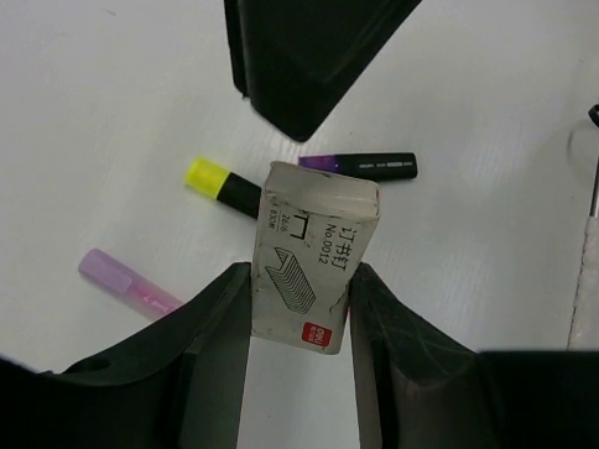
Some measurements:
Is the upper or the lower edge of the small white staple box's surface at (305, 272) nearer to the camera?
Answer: upper
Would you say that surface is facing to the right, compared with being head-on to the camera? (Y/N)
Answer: N
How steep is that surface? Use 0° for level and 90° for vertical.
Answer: 49 degrees
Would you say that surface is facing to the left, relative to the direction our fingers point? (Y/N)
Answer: Y
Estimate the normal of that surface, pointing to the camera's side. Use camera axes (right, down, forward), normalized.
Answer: (-0.20, 0.58, -0.79)
